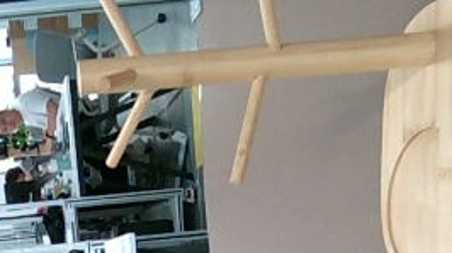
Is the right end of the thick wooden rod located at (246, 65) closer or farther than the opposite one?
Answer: farther
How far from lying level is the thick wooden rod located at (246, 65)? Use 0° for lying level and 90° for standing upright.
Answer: 89°
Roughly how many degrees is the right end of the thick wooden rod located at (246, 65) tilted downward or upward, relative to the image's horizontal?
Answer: upward by 5°
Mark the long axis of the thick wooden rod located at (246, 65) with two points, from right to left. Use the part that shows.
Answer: (435, 50) and (78, 79)
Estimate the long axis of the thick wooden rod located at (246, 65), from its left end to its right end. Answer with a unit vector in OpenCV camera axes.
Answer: [0.95, -0.04, 0.31]
